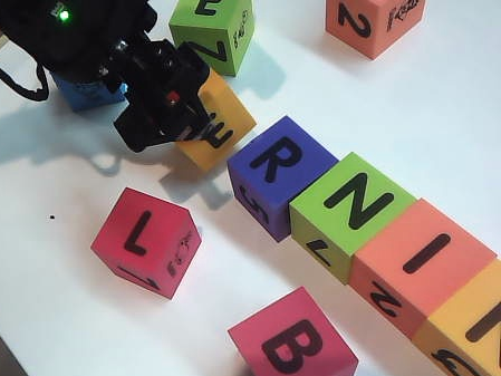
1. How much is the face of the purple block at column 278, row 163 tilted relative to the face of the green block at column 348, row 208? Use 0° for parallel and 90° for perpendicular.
2 deg
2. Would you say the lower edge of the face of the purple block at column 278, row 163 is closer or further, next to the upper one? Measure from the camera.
Closer
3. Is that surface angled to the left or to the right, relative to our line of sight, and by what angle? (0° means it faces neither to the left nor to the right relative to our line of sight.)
Left by 4 deg
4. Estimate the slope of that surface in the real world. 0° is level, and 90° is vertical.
2 deg
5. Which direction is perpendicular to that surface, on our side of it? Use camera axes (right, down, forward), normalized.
x=-0.10, y=-0.48, z=-0.87
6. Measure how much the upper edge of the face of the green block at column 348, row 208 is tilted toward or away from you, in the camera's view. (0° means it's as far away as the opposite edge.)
Away by 28 deg
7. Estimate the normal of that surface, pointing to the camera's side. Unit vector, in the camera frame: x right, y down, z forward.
x=-0.10, y=-0.50, z=-0.86
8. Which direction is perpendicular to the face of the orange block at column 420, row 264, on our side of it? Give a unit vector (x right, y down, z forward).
x=-0.10, y=-0.50, z=-0.86
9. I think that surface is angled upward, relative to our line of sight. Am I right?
Yes
